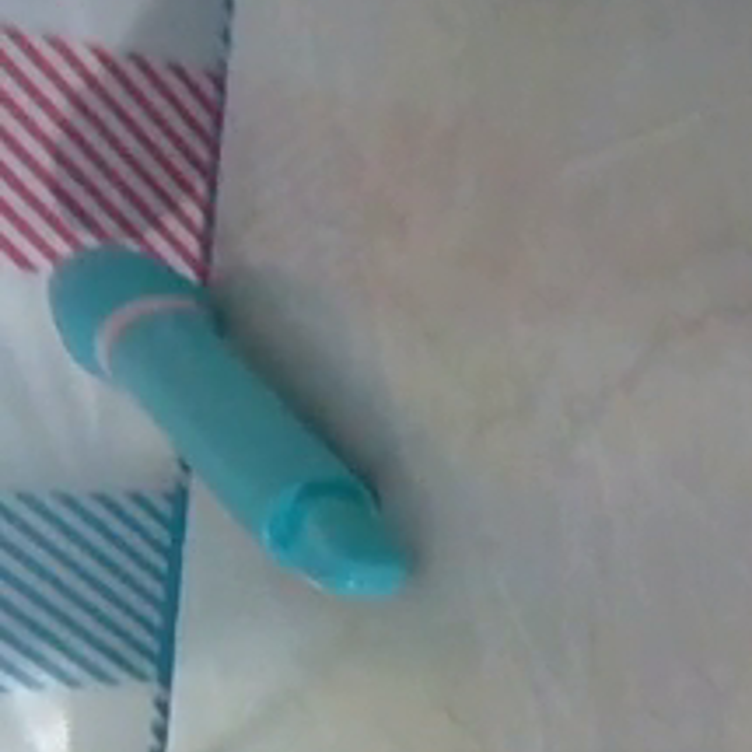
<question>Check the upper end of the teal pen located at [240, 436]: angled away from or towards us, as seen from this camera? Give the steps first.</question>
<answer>Ends: upper [79, 253]; lower [383, 599]
Axis, lower to upper (right, down, forward): [-0.38, -0.41, 0.83]
Result: away</answer>
